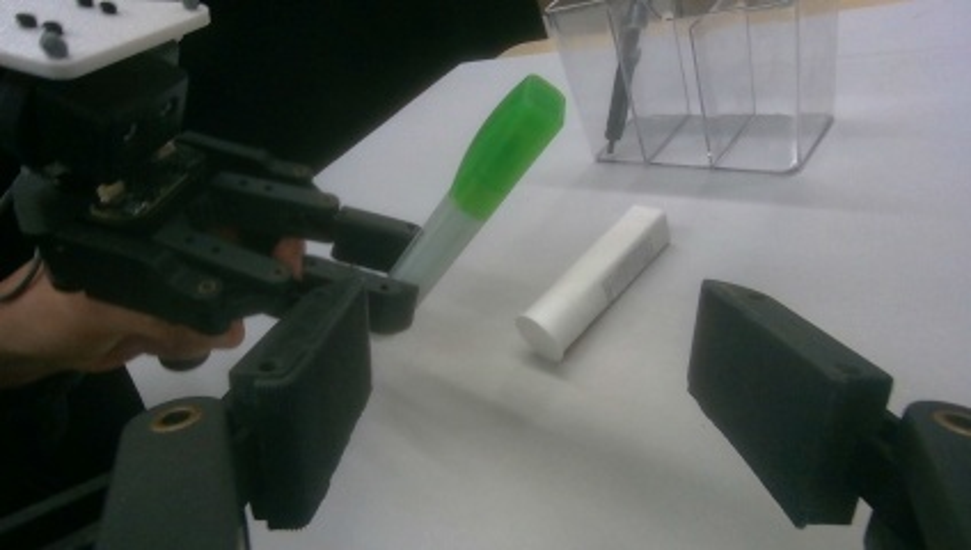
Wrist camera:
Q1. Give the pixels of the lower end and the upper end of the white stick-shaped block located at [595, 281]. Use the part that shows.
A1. [531, 349] and [661, 210]

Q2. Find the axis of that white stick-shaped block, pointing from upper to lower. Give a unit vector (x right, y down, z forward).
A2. x=-0.68, y=0.62, z=-0.40

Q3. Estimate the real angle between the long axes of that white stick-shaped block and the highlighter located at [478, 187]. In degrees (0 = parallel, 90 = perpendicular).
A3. 64°.

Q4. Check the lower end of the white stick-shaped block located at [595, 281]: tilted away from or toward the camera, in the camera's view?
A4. Toward the camera.

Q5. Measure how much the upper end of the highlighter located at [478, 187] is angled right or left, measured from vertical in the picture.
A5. 36° right.

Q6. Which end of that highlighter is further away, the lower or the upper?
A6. The lower end.

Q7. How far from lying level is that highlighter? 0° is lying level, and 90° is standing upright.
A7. 36°.

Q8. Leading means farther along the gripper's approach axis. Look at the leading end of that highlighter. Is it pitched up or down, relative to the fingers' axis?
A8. Down.

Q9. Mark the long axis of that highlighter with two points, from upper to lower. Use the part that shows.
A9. [553, 85] and [408, 284]

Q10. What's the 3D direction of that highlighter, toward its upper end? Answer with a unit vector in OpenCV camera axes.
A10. x=0.51, y=-0.57, z=-0.65

